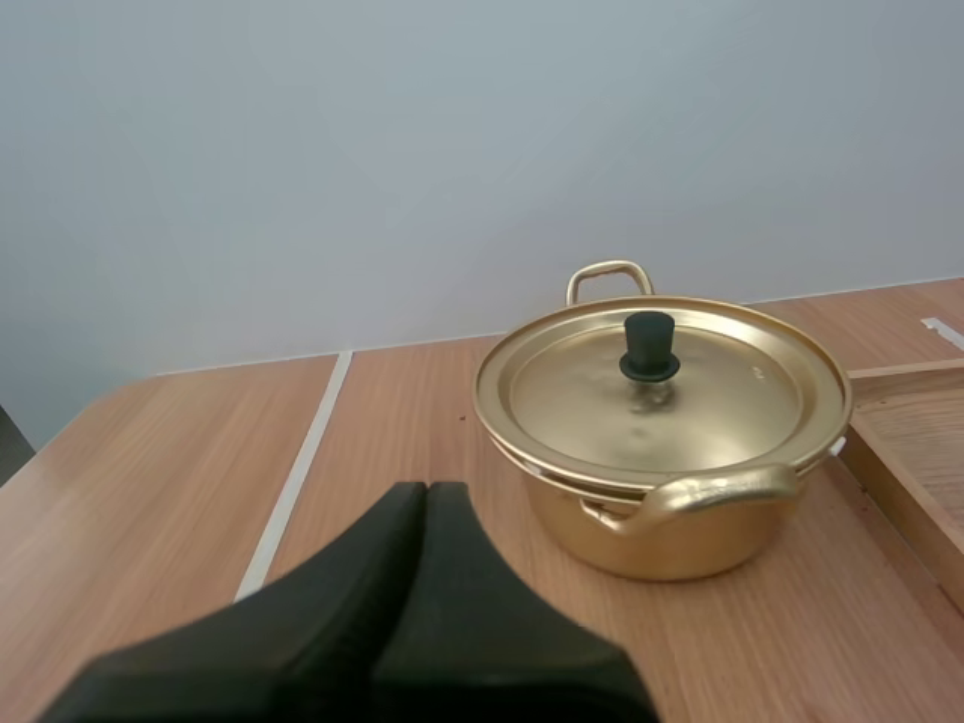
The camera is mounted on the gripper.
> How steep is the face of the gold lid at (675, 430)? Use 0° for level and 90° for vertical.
1 degree
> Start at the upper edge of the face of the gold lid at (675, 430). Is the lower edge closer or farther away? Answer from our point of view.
closer
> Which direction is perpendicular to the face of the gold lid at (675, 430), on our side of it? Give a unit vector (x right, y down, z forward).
x=-0.13, y=-0.86, z=-0.49
